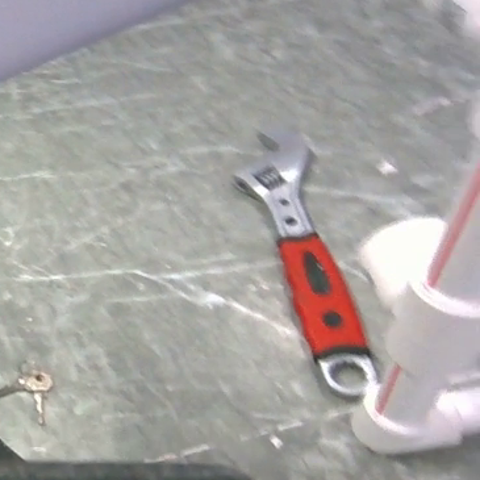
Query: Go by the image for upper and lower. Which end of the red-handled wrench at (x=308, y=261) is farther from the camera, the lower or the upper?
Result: Upper.
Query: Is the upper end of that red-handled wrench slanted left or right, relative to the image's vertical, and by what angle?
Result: Left by 19 degrees.
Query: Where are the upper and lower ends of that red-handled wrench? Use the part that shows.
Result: (x=262, y=132) and (x=355, y=398)
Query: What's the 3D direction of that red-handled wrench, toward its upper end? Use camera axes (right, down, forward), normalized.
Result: x=-0.20, y=-0.77, z=0.60
